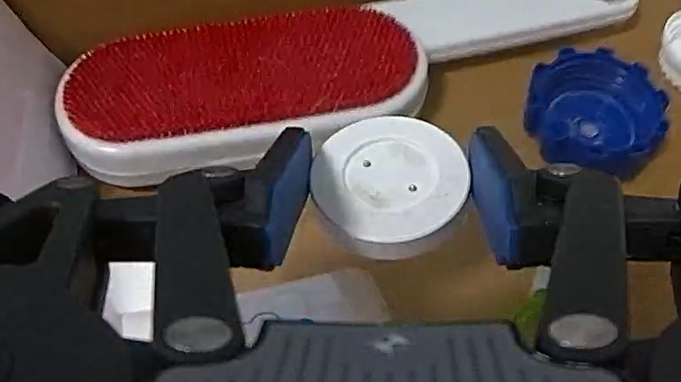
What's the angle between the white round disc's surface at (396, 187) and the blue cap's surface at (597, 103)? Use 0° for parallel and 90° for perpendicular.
2°
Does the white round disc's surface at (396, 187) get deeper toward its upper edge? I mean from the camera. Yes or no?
yes
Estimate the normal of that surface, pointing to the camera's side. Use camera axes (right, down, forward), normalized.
x=-0.02, y=-0.46, z=-0.89
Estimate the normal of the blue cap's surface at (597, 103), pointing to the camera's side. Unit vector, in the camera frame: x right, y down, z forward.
x=-0.04, y=-0.49, z=-0.87
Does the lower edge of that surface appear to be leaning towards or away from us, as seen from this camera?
towards
